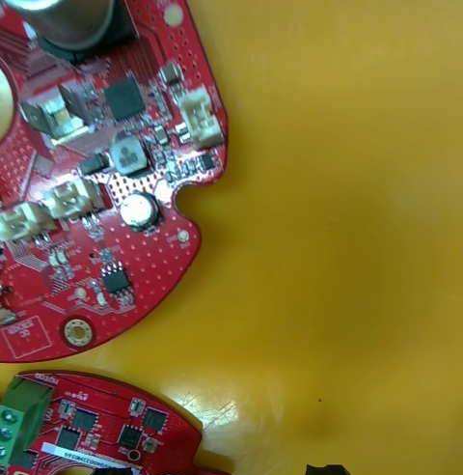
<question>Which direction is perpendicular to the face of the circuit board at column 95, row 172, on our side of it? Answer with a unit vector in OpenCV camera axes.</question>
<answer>[-0.02, 0.06, -1.00]</answer>
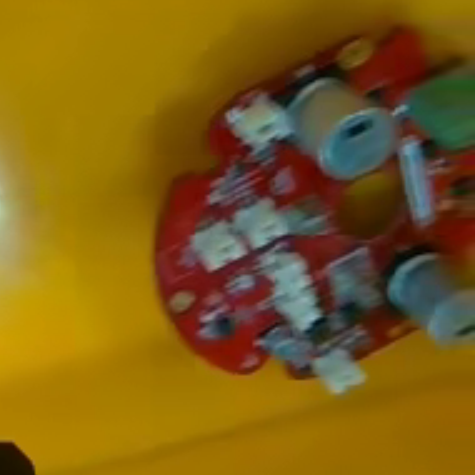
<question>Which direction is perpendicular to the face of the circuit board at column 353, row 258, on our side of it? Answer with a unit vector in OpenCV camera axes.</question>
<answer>[0.47, 0.55, -0.69]</answer>
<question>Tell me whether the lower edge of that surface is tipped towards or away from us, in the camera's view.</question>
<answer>Away.</answer>
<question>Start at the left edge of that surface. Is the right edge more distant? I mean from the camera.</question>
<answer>Yep.</answer>
